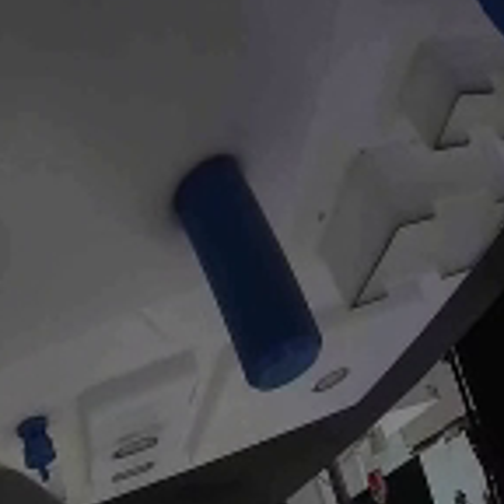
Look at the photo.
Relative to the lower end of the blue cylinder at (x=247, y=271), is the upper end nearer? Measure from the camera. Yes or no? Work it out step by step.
Ends: upper (x=194, y=168); lower (x=292, y=379)
Axis, lower to upper (right, down, forward): [-0.47, -0.78, 0.40]
Result: No.
